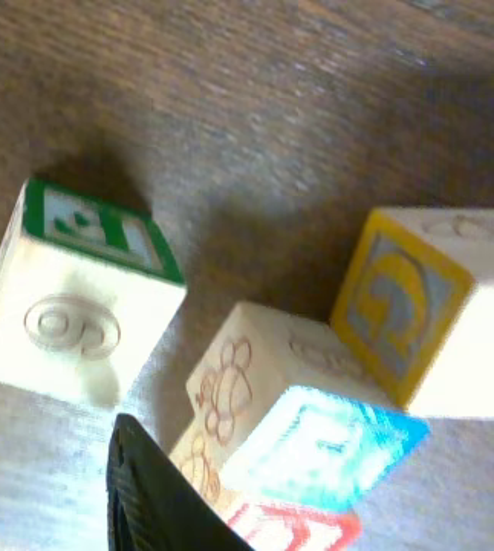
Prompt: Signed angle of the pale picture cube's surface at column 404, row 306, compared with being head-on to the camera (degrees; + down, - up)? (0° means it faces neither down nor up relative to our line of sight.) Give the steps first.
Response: Normal (right, down, forward): (-0.91, -0.06, -0.40)
Result: -5

